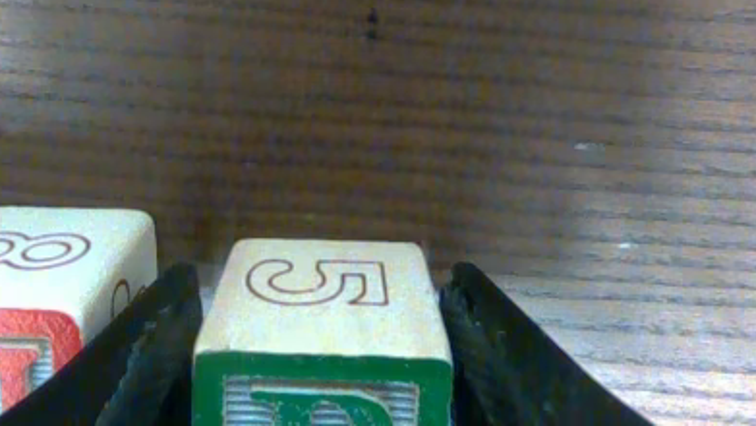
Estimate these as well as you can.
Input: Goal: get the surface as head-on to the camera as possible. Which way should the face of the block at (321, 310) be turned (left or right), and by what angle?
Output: Turn it 1 deg left
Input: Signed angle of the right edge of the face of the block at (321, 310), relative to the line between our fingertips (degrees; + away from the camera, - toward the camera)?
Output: 0
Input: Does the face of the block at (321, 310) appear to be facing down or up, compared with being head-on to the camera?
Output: Up
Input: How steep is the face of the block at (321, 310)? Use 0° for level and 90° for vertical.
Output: 89 deg
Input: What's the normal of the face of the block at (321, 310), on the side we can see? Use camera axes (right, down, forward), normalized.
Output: [0.04, -0.92, -0.39]
